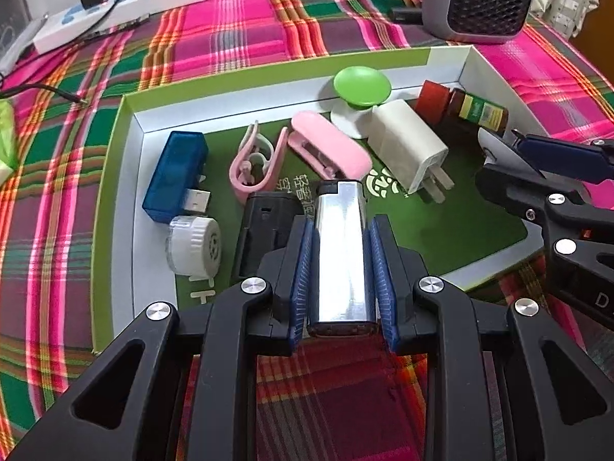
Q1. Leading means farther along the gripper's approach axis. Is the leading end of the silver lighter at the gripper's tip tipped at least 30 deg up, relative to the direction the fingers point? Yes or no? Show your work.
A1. Ends: upper (336, 180); lower (344, 336)
Axis, lower to upper (right, down, forward): [0.04, -0.76, 0.65]
Fingers: [0.08, -0.52, 0.85]
Result: No.

